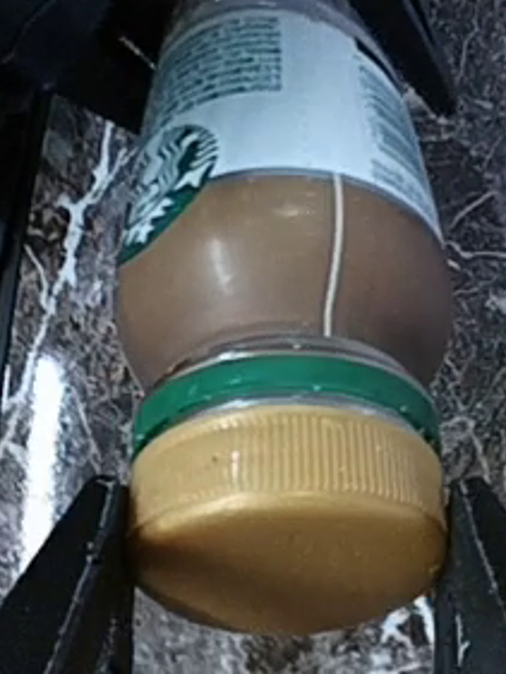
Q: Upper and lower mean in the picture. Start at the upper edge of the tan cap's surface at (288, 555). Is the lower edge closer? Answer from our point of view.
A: no
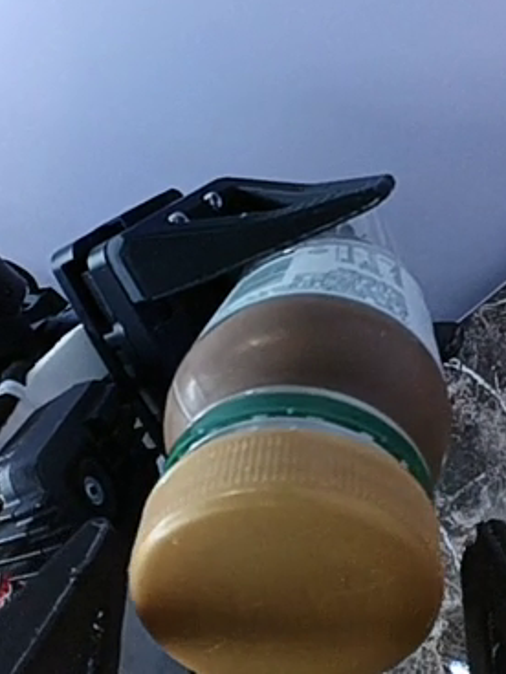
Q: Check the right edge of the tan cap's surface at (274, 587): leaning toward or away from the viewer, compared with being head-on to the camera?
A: toward
